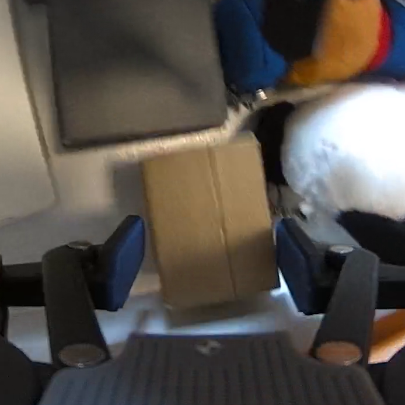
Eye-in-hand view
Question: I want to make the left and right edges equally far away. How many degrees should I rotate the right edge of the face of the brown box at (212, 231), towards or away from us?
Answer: Turn it 7 degrees towards us.

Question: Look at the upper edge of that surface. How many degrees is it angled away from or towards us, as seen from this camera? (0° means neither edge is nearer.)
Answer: 5 degrees towards.

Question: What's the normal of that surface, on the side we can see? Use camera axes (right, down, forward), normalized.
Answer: [0.10, 0.02, -1.00]

